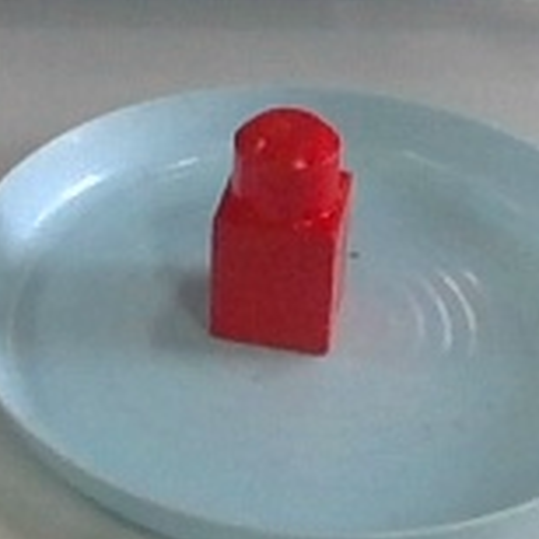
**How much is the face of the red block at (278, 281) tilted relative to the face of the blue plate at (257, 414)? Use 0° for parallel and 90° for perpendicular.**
83°

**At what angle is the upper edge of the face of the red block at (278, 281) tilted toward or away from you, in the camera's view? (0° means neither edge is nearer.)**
Toward me by 33°

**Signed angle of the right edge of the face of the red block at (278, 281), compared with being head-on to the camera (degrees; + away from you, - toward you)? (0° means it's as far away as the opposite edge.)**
-6

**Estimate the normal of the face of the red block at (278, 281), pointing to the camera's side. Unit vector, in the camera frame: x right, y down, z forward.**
(-0.09, 0.53, -0.84)

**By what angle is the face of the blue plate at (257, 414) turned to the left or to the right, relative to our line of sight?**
To the right by 4°

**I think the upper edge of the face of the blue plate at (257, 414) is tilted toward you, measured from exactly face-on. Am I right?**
Nope

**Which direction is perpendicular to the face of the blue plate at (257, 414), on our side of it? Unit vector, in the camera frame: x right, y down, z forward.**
(0.05, -0.78, -0.63)

